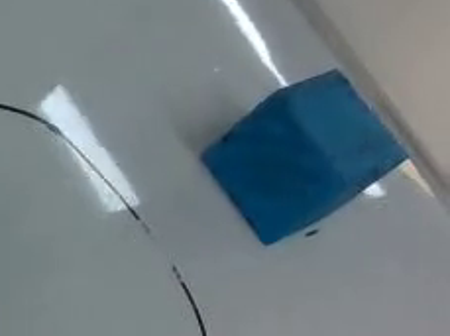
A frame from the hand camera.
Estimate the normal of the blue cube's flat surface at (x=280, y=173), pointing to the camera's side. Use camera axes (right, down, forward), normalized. x=-0.54, y=0.22, z=-0.81
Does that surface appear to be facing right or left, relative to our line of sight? Left.
